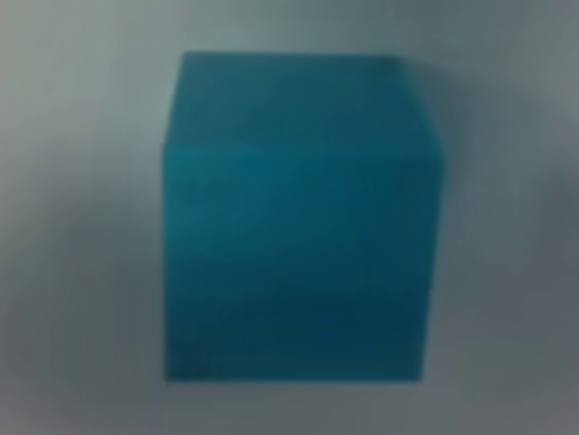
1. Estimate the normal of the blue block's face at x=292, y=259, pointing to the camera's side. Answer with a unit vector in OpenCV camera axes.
(0.08, 0.45, -0.89)
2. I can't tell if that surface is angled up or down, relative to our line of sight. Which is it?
down
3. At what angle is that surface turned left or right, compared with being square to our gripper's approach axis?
right by 1°
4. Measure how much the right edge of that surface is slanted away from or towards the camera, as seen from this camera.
away from the camera by 5°
